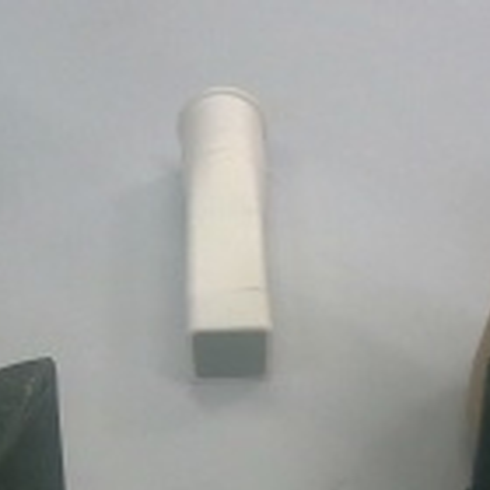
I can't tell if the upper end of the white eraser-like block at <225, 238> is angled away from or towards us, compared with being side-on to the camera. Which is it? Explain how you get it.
Ends: upper <222, 89>; lower <228, 376>
Axis, lower to upper (right, down, forward): (-0.03, -0.69, 0.72)
Result: away from us

